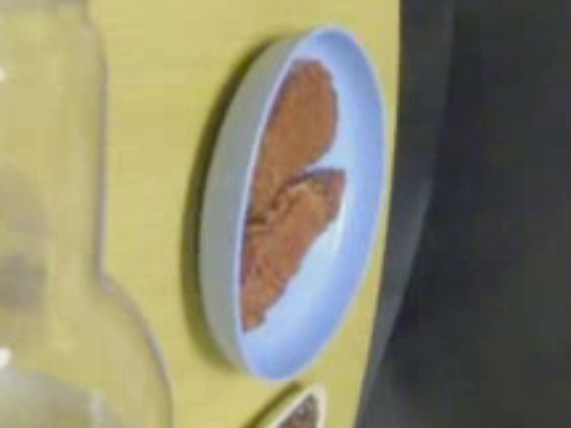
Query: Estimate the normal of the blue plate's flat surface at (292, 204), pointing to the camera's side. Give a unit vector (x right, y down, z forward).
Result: (0.90, 0.14, -0.41)
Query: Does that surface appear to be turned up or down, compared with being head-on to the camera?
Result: Down
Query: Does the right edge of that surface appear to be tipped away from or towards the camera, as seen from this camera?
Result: Away from the camera
